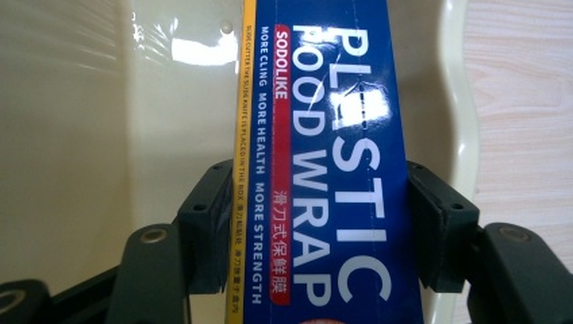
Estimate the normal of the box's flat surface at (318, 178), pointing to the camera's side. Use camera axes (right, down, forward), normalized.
(0.07, -0.22, -0.97)

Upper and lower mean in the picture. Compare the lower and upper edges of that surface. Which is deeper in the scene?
upper

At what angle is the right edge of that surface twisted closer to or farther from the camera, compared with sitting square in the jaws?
4 deg farther

